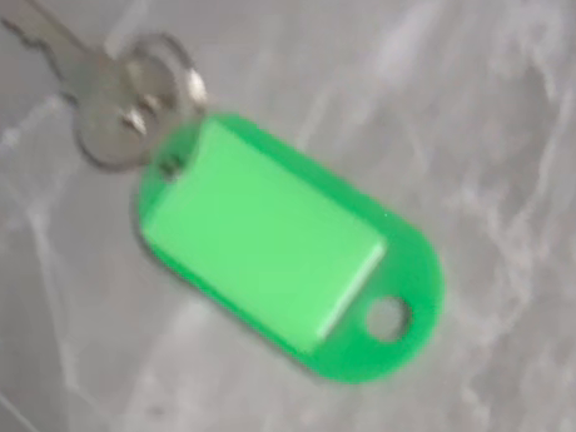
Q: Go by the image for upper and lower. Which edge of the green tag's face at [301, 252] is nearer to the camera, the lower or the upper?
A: Lower
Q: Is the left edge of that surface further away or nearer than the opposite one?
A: Further away
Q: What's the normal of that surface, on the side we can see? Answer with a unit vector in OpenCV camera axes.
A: x=-0.20, y=-0.28, z=-0.94
